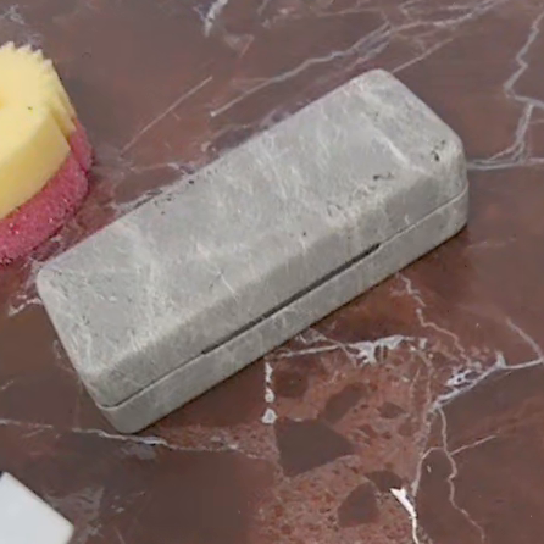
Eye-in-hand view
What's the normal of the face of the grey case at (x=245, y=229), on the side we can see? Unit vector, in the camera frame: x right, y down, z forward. [-0.26, -0.72, -0.65]
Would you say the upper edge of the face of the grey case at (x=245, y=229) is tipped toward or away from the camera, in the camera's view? Away.
